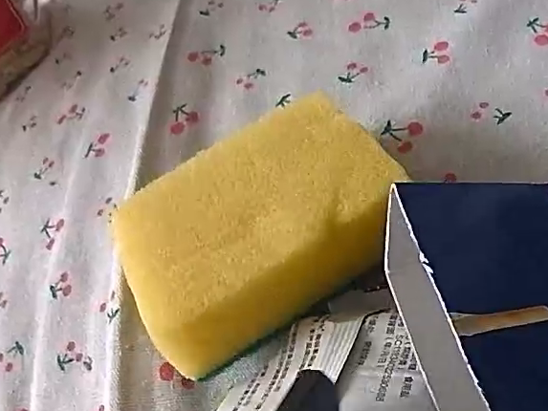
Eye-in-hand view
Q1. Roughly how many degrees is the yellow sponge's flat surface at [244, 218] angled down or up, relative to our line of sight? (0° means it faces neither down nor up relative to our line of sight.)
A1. 40 degrees up

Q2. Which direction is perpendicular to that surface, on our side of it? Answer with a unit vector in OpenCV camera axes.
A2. (-0.30, -0.62, -0.73)

